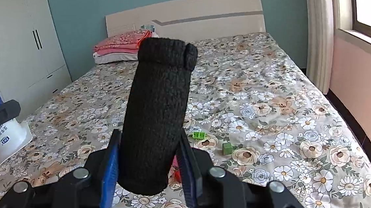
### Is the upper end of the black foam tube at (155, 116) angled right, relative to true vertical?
yep

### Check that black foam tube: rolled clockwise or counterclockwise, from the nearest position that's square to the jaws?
clockwise

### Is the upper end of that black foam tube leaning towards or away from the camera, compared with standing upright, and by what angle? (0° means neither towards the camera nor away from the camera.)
21 degrees away from the camera

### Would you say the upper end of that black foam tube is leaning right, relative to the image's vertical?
yep

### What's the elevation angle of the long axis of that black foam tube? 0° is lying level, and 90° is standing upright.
57 degrees

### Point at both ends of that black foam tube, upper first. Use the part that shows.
(171, 38) and (137, 193)

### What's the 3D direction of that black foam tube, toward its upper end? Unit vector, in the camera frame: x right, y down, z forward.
x=0.21, y=-0.98, z=-0.04

